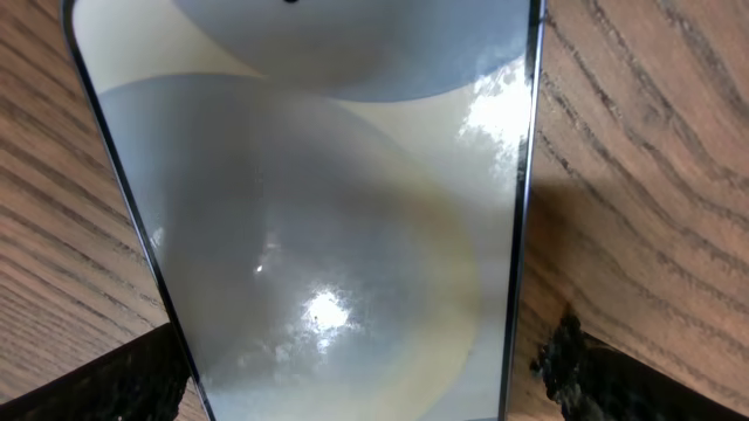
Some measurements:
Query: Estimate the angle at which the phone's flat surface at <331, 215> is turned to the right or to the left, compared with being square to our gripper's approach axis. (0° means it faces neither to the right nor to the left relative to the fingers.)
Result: Left by 1 degree
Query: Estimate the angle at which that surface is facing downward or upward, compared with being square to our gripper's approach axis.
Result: Up by 4 degrees
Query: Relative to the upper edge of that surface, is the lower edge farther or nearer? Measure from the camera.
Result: Farther
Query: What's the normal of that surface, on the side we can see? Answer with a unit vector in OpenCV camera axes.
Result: (-0.03, 0.37, -0.93)
